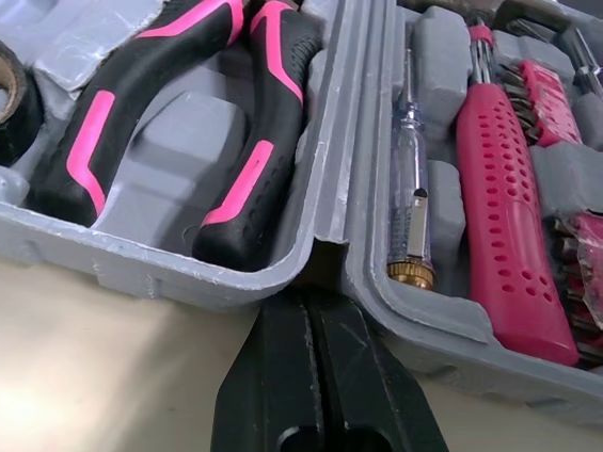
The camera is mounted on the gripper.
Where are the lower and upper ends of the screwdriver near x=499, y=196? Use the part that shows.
x=525, y=366 and x=471, y=21
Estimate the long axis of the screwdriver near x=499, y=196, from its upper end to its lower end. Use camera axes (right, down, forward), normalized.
[-0.15, 0.76, -0.63]
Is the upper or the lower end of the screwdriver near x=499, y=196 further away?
upper
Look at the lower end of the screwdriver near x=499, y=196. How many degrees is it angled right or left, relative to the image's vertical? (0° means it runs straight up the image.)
9 deg right
